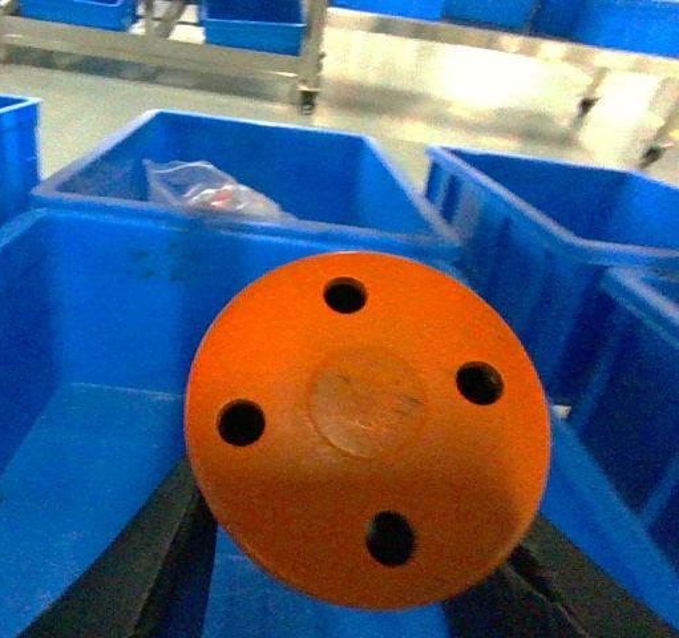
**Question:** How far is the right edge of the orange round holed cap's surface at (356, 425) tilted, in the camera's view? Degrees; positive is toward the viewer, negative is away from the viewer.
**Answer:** -4

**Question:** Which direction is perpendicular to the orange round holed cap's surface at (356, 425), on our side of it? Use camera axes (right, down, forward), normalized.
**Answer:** x=0.04, y=-0.05, z=-1.00

